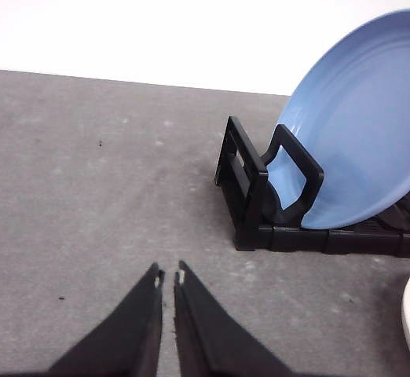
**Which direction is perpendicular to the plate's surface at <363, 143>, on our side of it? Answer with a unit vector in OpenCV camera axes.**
[-0.87, -0.35, -0.35]

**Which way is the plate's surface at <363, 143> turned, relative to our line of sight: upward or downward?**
up

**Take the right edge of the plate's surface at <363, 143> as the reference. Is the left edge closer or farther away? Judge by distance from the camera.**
farther away

